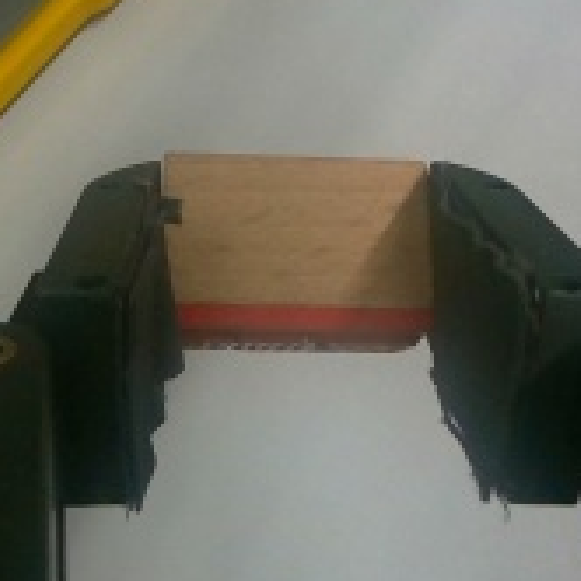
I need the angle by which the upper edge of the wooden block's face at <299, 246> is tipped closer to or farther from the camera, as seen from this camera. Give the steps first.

Normal (right, down, forward): x=0.10, y=-0.14, z=-0.99
Result: 11° farther from the camera.

